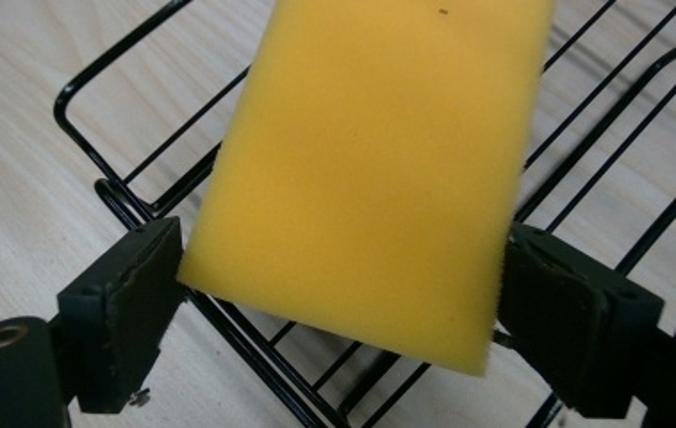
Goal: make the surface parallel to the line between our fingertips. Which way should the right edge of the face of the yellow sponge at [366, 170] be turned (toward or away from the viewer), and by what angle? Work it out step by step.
Normal (right, down, forward): x=0.09, y=-0.10, z=-0.99
Line between the fingertips: x=0.99, y=0.01, z=0.11
Result: Turn it away from the viewer by 1 deg
